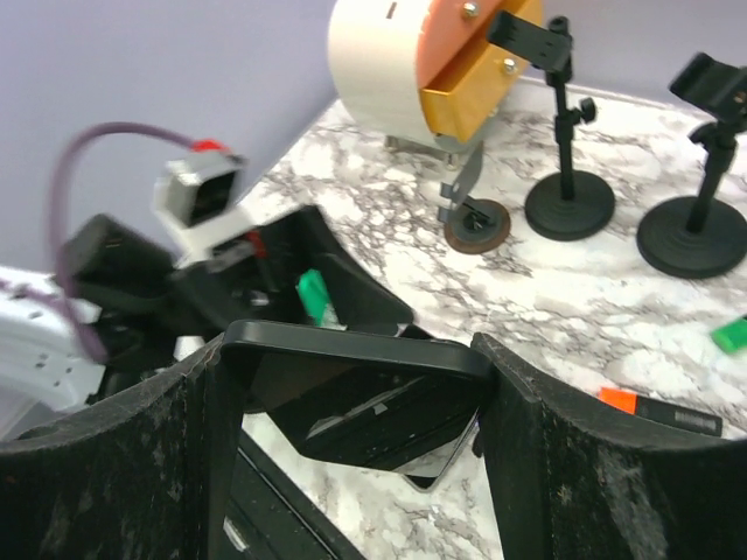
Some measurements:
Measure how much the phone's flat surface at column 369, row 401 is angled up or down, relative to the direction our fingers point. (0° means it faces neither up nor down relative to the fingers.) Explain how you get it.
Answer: Normal (right, down, forward): [-0.11, 0.79, -0.60]
Fingers: [0.00, -0.76, 0.65]
Result: down by 3°
